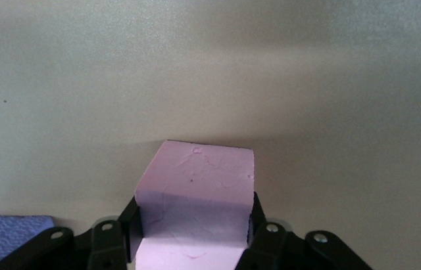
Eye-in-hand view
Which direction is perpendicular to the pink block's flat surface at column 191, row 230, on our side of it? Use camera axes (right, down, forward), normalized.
[-0.11, 0.39, -0.91]

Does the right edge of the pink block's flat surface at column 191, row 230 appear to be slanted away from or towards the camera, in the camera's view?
towards

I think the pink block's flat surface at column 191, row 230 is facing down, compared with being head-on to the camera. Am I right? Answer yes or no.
yes

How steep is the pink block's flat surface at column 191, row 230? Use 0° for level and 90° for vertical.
1 degree

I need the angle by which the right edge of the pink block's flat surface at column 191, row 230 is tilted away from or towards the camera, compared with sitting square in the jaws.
6 degrees towards

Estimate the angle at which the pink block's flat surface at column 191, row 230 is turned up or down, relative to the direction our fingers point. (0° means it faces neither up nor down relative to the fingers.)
13 degrees down

